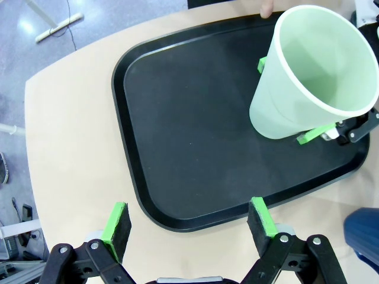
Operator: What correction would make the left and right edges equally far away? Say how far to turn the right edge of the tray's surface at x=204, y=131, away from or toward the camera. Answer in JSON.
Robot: {"turn": "away", "degrees": 1}
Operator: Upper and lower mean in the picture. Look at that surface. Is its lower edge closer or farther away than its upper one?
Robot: closer
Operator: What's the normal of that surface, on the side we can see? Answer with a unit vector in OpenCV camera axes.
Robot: x=-0.09, y=-0.14, z=-0.99
